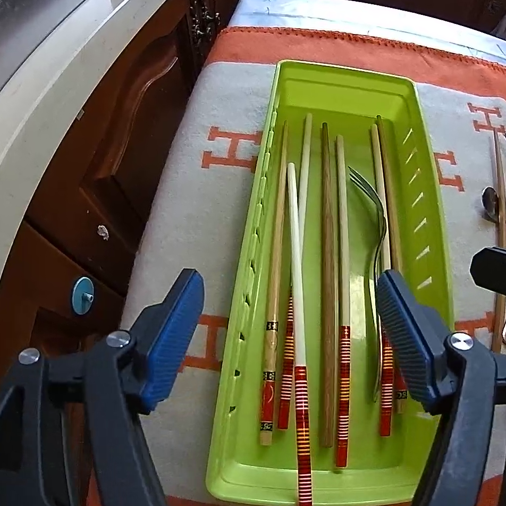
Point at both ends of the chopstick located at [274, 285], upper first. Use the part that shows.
[285, 123] and [264, 445]
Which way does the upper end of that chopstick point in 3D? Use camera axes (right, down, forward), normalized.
(0.09, -0.92, 0.37)
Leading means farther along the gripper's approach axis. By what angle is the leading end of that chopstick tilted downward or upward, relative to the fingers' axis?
42° up.
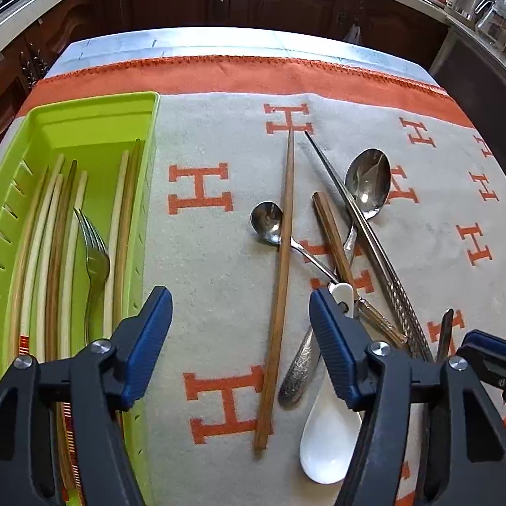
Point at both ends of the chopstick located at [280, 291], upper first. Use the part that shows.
[290, 128] and [259, 450]
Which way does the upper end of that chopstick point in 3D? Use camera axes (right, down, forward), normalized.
(0.12, -0.92, 0.38)
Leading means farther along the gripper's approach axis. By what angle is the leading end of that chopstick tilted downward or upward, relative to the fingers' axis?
46° up.
